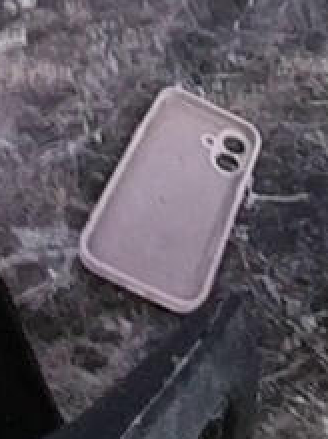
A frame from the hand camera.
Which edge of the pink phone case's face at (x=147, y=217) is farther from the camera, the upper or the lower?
The upper edge
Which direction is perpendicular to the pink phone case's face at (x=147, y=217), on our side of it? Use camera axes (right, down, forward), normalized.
x=0.24, y=-0.52, z=-0.82
